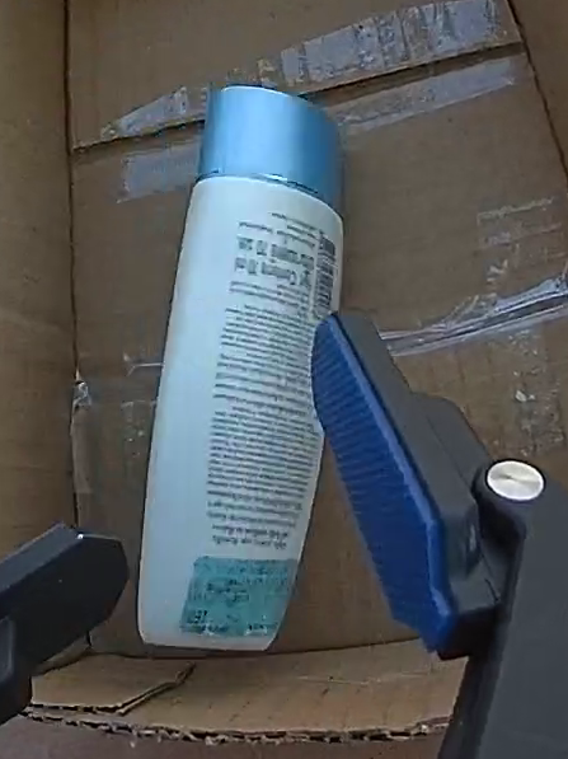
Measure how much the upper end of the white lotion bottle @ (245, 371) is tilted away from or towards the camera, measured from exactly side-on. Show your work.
Ends: upper (268, 87); lower (207, 650)
Axis, lower to upper (right, down, forward): x=0.08, y=-0.99, z=0.10
Result: away by 7 degrees

